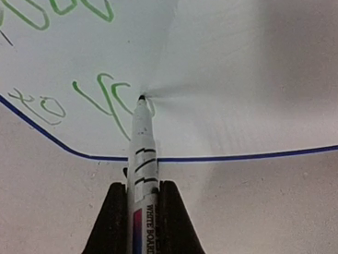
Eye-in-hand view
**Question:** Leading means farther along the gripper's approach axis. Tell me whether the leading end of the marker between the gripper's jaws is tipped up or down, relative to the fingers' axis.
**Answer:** Down

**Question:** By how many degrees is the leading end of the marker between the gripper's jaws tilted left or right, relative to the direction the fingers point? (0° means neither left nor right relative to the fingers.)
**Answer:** 1 degree left

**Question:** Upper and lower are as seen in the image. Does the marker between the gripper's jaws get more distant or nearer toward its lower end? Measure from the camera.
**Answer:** Nearer

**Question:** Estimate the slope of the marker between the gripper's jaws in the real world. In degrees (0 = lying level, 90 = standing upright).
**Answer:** 37 degrees

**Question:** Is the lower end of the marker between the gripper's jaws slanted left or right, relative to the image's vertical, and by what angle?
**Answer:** 1 degree right

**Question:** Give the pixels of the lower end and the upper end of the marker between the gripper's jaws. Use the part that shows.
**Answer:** (144, 253) and (141, 95)

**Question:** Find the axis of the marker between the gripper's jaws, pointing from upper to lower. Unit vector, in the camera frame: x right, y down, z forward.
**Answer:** x=0.08, y=0.57, z=-0.82

